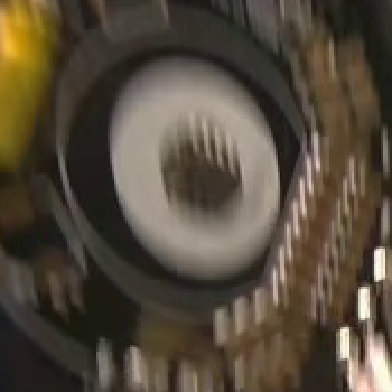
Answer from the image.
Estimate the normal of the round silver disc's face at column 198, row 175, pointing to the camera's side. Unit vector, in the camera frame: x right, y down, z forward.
x=0.61, y=0.04, z=-0.79

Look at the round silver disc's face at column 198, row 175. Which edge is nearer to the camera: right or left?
The left edge

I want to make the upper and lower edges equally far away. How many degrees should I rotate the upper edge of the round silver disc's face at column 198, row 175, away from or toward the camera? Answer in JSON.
{"turn": "away", "degrees": 2}

